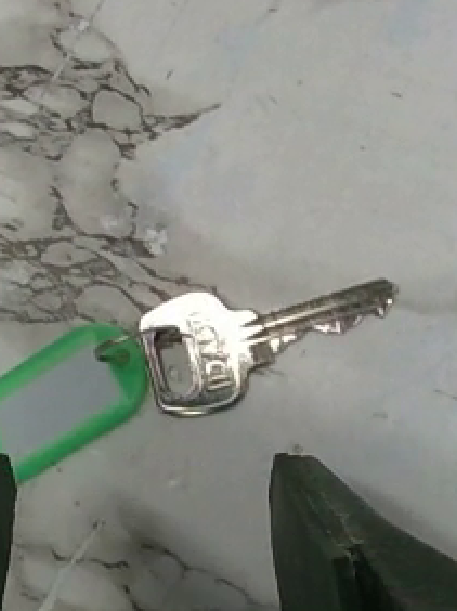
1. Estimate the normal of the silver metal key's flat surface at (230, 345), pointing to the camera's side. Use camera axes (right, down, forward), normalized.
x=-0.20, y=-0.17, z=-0.96
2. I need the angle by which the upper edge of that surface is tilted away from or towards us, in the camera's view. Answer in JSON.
{"direction": "away", "degrees": 7}
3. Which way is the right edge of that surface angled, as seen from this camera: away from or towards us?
Towards.
